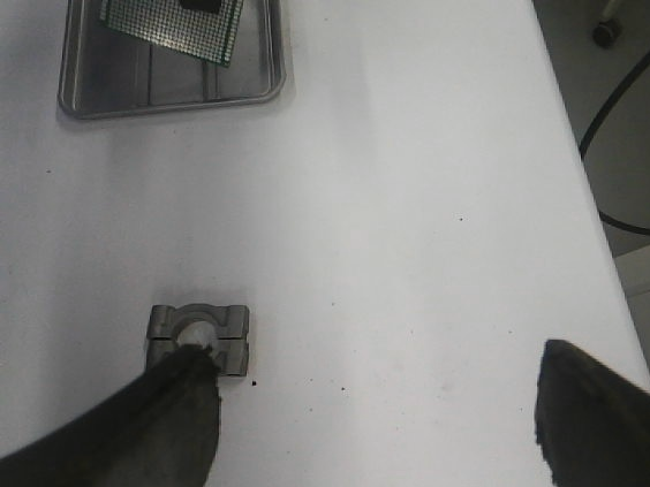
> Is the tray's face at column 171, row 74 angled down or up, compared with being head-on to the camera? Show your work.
Normal (right, down, forward): (-0.09, -0.39, -0.92)
Result: up
